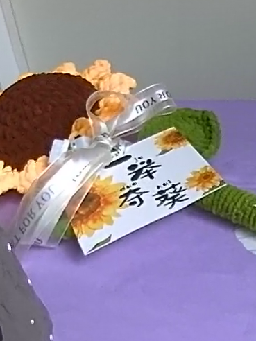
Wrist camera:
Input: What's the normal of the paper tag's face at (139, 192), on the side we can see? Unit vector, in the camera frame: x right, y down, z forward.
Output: [-0.25, -0.73, -0.63]
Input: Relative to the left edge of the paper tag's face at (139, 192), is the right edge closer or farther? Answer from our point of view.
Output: Closer
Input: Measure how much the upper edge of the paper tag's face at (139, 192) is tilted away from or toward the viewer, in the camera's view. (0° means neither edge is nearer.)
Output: 46° away
